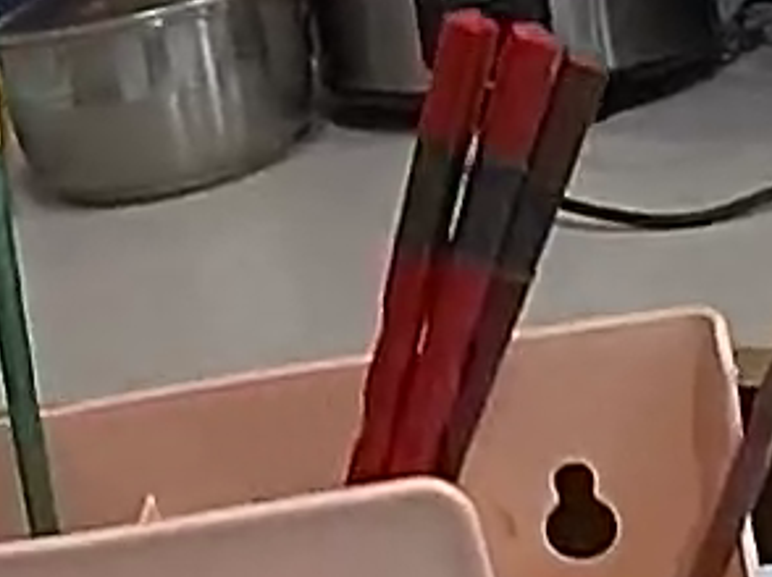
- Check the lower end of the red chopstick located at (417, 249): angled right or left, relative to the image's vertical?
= Left
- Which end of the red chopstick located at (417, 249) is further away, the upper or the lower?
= The lower end
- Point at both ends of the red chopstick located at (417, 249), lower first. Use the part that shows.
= (364, 486) and (473, 13)
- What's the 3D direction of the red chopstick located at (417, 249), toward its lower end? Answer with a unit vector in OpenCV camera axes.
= x=-0.19, y=0.89, z=0.41
